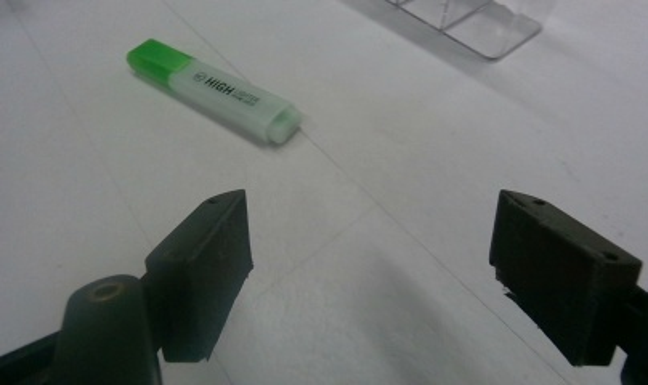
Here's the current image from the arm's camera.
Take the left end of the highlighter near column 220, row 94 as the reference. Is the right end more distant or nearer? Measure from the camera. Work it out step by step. Ends: right column 296, row 132; left column 129, row 49
Axis, left to right (right, down, forward): (0.82, 0.45, -0.35)
Result: nearer
